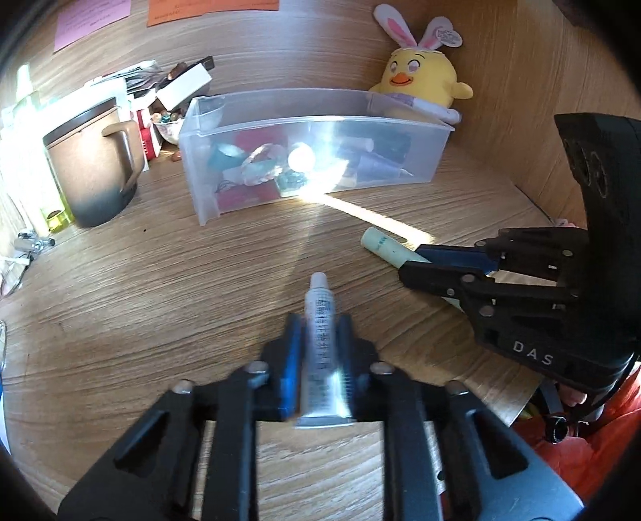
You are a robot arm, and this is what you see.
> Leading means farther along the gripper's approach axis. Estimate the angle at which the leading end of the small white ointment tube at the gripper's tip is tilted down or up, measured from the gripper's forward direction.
up by 28°
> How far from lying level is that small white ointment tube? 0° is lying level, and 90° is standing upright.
5°
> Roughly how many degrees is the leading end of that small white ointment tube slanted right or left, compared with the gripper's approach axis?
0°
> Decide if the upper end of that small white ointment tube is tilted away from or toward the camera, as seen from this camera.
away
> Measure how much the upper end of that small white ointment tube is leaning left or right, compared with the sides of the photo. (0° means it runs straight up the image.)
left by 1°
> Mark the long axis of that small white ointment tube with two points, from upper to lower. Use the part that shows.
(319, 272) and (321, 427)
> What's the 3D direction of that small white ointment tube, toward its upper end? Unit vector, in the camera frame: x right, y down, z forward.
x=-0.01, y=-0.69, z=0.73
